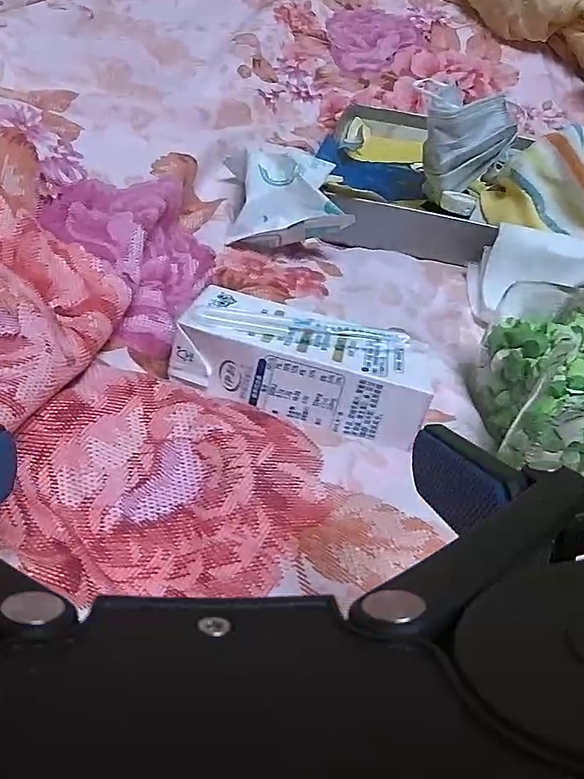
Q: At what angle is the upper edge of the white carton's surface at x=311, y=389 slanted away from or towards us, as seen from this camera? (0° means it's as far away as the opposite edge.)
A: towards us by 23 deg
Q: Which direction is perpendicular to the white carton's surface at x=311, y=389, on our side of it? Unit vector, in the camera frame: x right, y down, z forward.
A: [-0.15, 0.40, -0.91]
